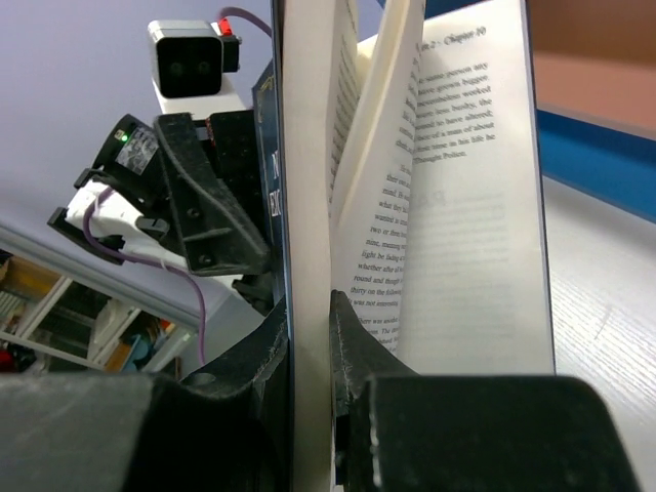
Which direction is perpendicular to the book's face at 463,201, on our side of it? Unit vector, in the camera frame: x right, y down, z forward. [-0.36, 0.17, -0.92]
